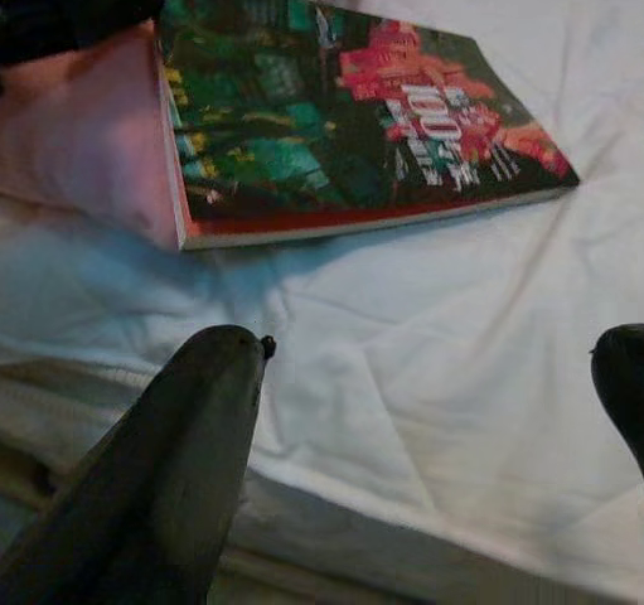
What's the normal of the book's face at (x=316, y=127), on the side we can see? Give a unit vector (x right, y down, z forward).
[0.25, -0.46, -0.85]
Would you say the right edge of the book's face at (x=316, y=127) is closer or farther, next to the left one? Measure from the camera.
farther
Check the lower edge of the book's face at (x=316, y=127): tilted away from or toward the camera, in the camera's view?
toward
